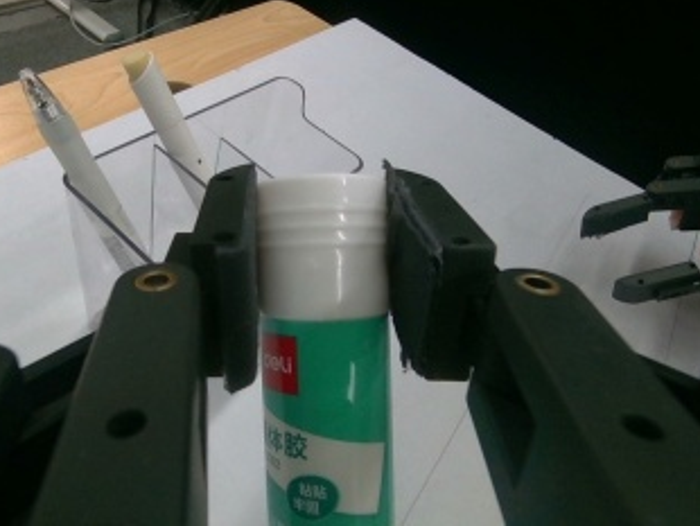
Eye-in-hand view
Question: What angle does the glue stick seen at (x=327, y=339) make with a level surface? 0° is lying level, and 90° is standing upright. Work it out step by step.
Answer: Ends: upper (x=314, y=174); lower (x=340, y=524)
Axis, lower to upper (right, down, forward): (-0.08, -1.00, 0.00)
Up: (0.32, -0.61, -0.73)
Result: 35°

